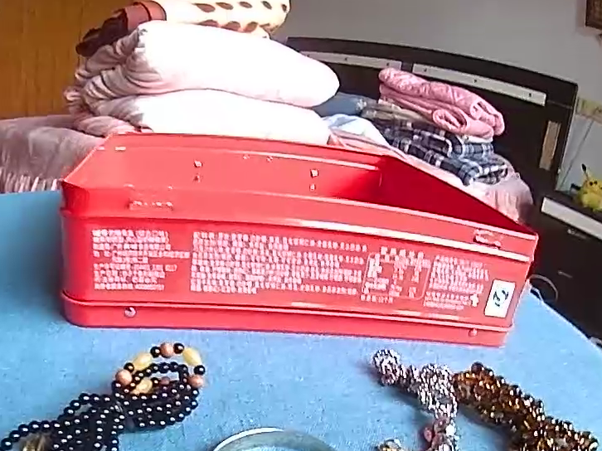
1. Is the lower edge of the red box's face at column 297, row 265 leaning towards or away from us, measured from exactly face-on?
away from us
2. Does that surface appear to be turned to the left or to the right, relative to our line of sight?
to the right
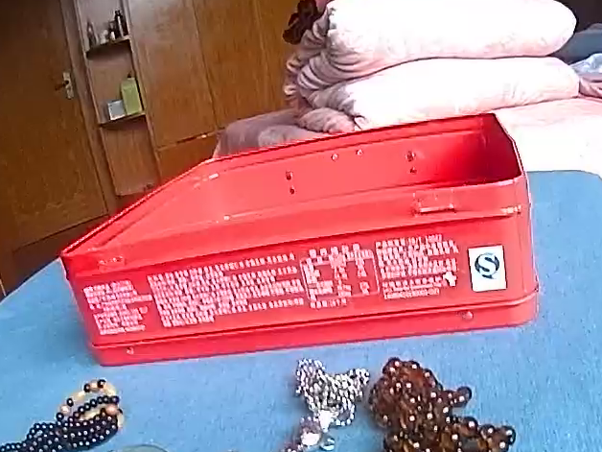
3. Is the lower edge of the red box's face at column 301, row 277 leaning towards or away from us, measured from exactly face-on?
away from us
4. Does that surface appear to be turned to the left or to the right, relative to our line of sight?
to the left
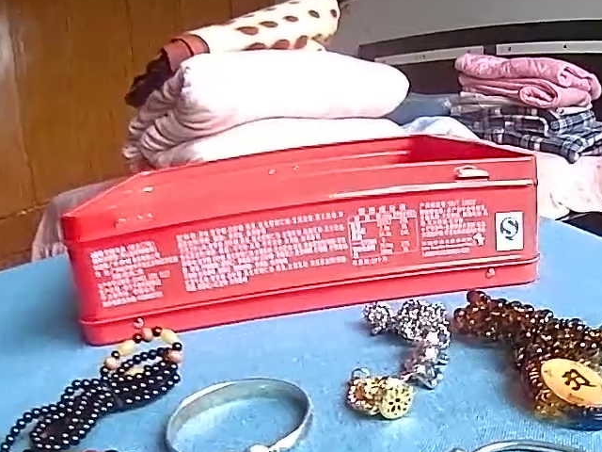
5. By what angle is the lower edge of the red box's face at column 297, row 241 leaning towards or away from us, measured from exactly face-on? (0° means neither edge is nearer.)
12° away from us
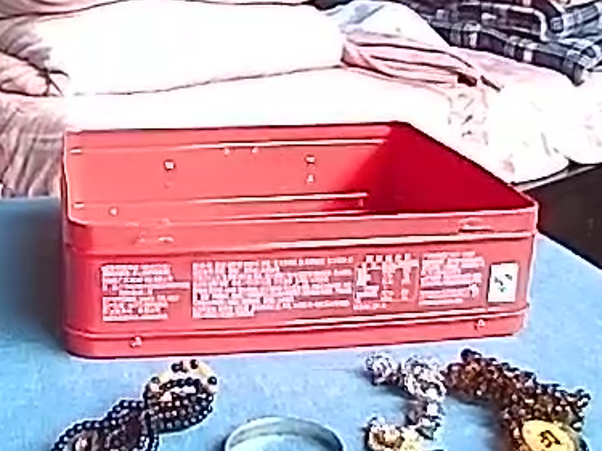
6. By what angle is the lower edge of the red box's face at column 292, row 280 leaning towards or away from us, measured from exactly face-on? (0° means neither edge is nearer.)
20° away from us
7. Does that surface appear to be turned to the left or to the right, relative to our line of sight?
to the right
